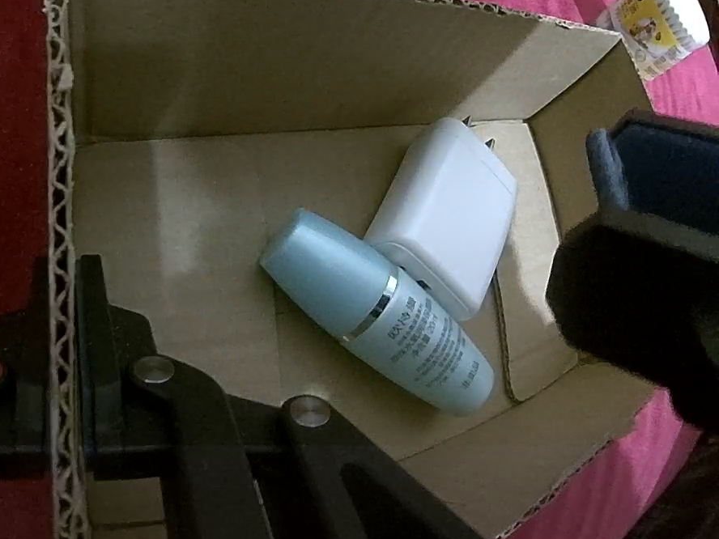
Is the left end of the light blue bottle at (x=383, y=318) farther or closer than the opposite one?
Closer.
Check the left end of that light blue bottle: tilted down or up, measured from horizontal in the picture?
Up.
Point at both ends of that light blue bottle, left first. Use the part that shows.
(x=277, y=232) and (x=483, y=403)
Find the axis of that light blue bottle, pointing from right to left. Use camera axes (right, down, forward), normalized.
[-0.74, -0.58, -0.33]
